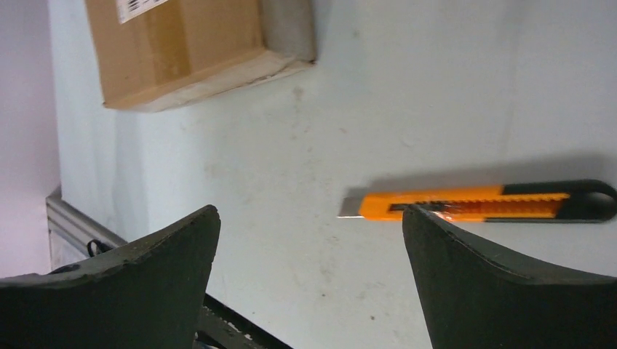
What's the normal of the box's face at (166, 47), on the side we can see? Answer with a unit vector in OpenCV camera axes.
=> x=-0.48, y=0.14, z=-0.87
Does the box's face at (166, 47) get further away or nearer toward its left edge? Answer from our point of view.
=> further away
